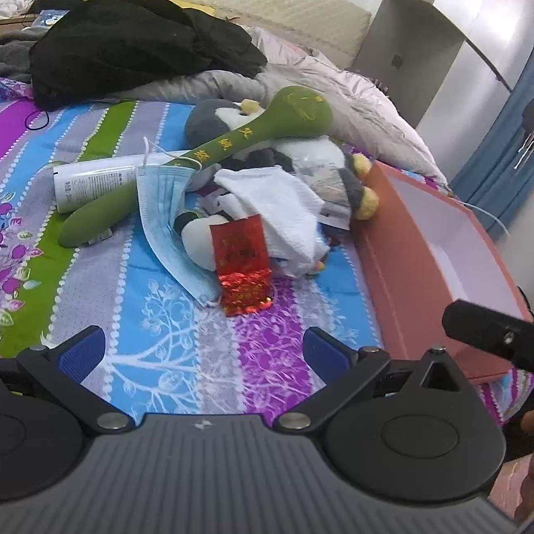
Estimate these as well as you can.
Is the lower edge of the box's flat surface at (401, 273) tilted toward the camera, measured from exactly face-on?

Yep.

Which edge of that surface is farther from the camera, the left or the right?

Left.

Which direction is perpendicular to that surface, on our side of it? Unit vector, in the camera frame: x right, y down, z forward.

(-0.91, -0.22, -0.35)

